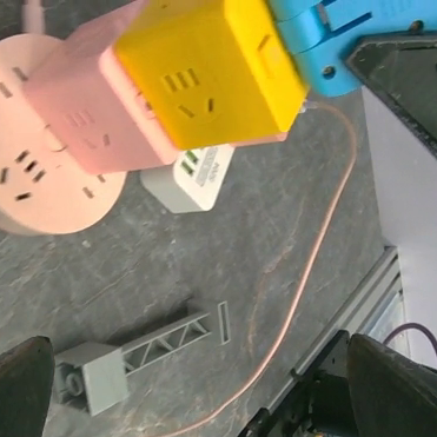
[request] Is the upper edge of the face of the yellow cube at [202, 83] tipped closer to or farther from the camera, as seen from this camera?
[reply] closer
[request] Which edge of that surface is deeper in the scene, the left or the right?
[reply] left
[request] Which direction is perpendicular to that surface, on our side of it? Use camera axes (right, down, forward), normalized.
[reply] x=-0.40, y=0.67, z=-0.63
